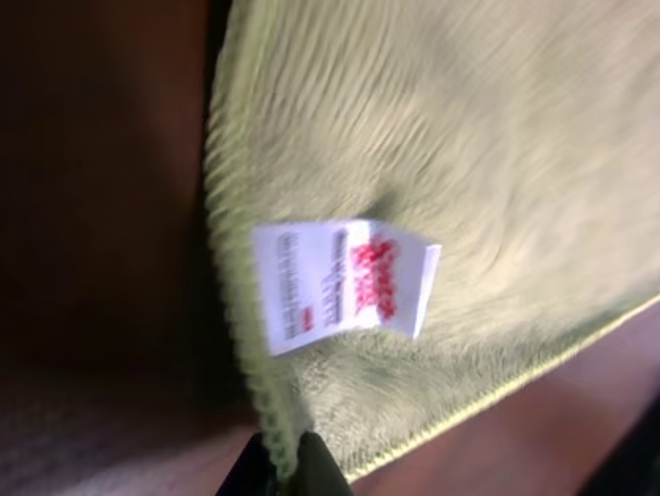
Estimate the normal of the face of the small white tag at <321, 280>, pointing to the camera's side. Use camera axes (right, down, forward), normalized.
[0.66, 0.33, -0.68]
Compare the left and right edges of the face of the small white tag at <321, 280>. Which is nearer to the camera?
left
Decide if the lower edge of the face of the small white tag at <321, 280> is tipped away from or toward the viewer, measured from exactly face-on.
away
